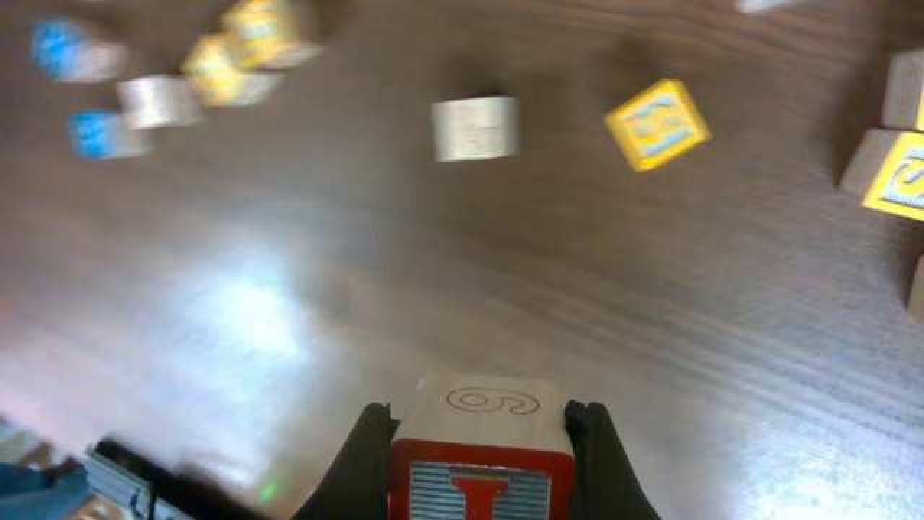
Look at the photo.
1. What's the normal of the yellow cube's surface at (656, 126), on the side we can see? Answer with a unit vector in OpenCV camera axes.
(-0.35, 0.30, -0.89)
